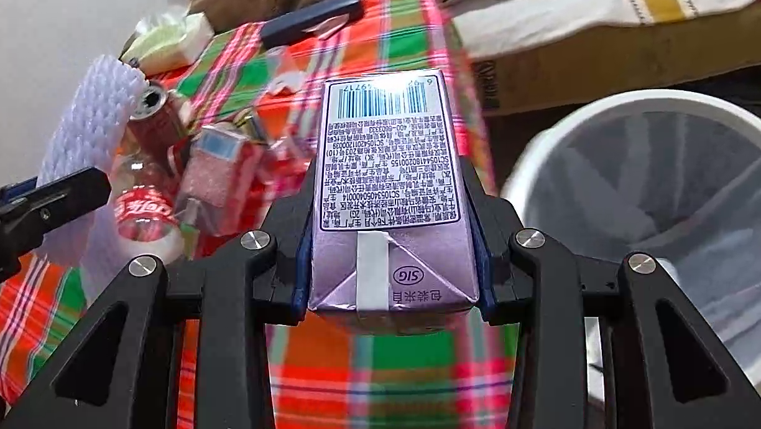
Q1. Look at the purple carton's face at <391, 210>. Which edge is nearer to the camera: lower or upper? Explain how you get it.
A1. Normal (right, down, forward): x=-0.09, y=-0.33, z=-0.94
Result: the lower edge

